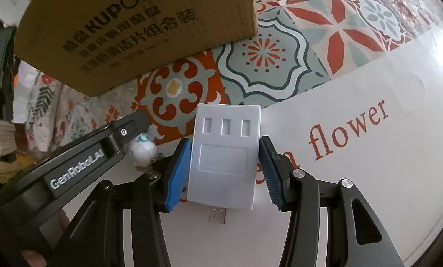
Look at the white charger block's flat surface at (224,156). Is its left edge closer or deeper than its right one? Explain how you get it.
Normal (right, down, forward): (-0.17, -0.11, -0.98)
Result: deeper
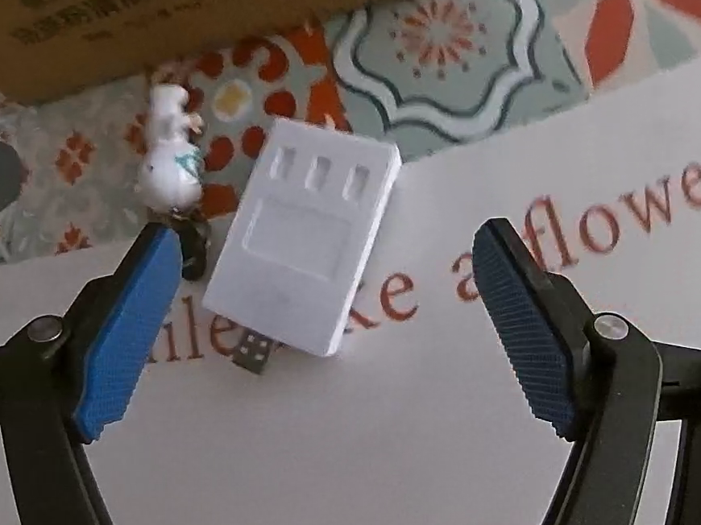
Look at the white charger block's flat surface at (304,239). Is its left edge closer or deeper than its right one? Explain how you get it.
Normal (right, down, forward): (-0.20, -0.13, -0.97)
Result: deeper
